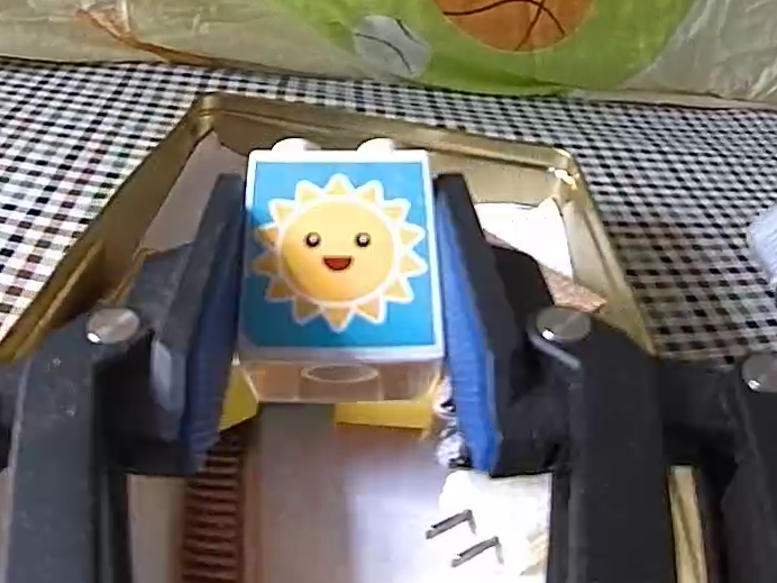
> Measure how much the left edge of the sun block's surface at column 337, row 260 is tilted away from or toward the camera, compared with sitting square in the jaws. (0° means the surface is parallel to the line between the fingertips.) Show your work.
Normal (right, down, forward): [0.07, -0.29, -0.95]
Line between the fingertips: [1.00, -0.01, 0.09]
Result: Away by 1°
